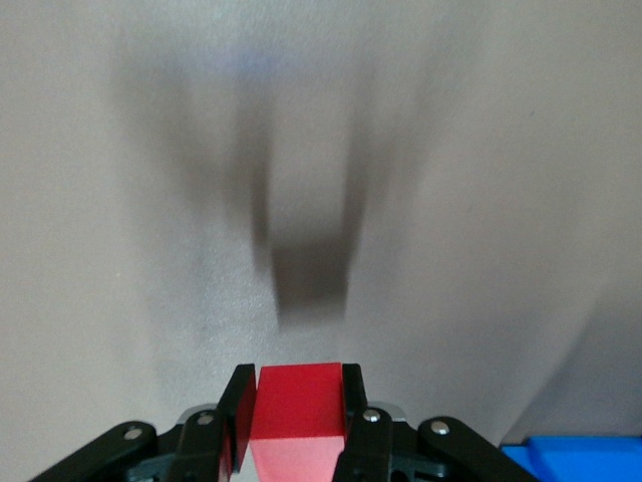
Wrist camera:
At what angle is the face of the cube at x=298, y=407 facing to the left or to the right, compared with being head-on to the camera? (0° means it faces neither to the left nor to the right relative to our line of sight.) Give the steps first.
Normal (right, down, forward): x=-0.07, y=-0.87, z=-0.49
Result: 8 deg to the left.
